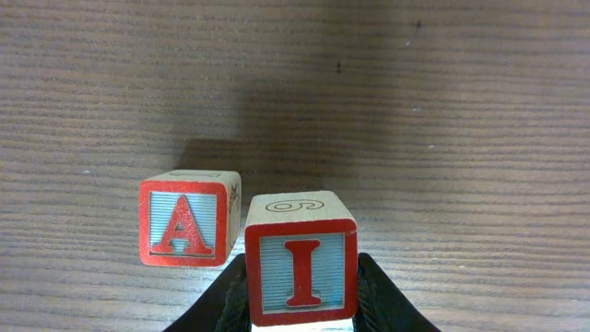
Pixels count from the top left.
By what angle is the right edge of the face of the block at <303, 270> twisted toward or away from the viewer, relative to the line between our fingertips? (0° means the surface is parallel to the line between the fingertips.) away by 2 deg
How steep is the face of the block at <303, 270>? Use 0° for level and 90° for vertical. 1 deg
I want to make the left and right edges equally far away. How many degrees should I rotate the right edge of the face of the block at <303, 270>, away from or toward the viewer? turn it toward the viewer by 3 deg
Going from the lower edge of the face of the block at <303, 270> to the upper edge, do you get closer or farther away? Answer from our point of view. closer
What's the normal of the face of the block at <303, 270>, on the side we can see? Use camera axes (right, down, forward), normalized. [0.03, 0.09, -1.00]
